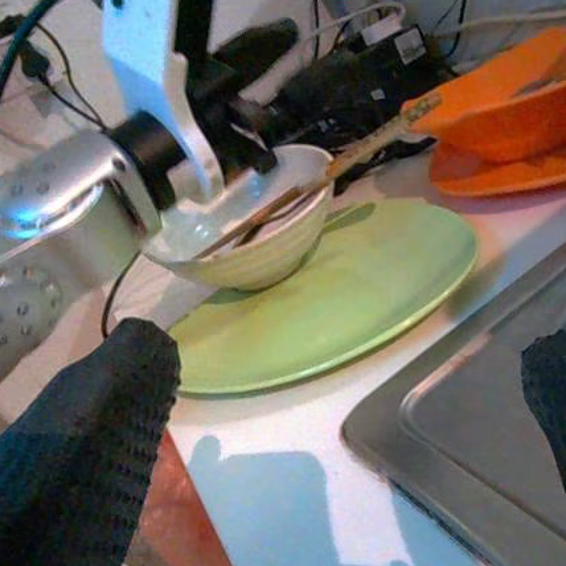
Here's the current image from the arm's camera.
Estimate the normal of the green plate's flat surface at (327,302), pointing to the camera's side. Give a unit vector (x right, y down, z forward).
x=-0.46, y=-0.80, z=-0.38
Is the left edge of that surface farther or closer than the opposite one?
farther
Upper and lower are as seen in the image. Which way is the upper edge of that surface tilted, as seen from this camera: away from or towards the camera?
away
